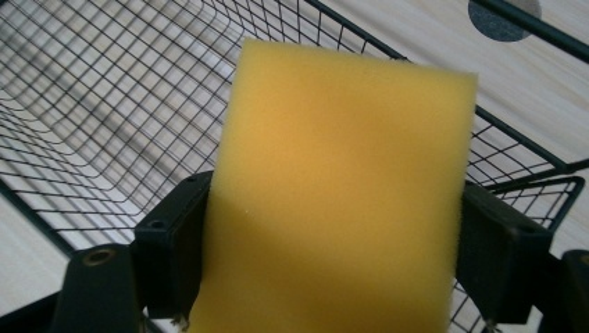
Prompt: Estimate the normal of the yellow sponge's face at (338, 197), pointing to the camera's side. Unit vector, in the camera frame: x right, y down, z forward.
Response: x=-0.02, y=-0.06, z=-1.00

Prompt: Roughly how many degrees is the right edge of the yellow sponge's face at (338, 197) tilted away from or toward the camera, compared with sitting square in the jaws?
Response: toward by 1 deg

